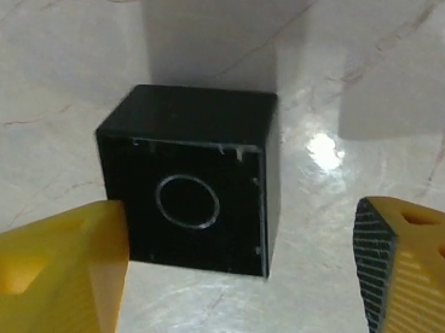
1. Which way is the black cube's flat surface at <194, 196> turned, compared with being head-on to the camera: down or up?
down
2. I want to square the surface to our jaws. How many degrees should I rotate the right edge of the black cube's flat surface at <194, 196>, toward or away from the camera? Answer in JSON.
{"turn": "away", "degrees": 11}
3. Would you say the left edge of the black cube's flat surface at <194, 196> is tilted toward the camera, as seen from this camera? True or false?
false
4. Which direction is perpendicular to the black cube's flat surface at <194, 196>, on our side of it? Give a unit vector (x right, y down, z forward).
(-0.22, 0.55, -0.80)
